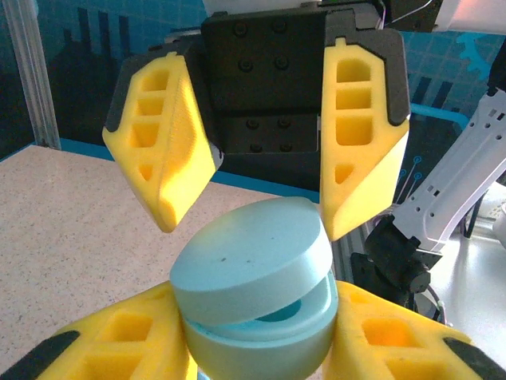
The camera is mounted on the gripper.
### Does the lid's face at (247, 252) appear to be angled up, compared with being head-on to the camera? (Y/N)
Y

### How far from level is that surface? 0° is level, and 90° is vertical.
32°

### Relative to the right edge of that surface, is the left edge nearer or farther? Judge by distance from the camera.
farther

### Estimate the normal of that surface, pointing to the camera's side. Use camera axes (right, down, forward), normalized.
x=-0.31, y=-0.90, z=-0.29

